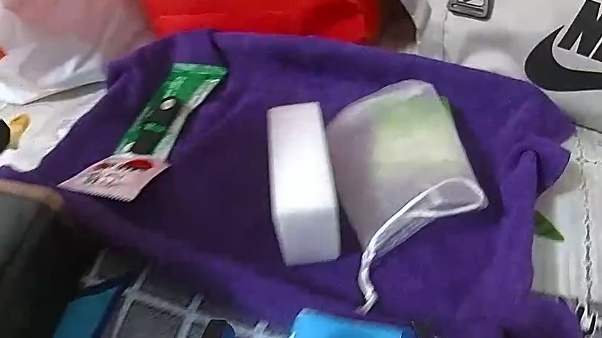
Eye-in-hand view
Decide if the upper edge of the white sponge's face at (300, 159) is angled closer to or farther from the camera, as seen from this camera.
Farther
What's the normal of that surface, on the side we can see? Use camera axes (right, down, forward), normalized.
(-0.10, -0.65, -0.75)
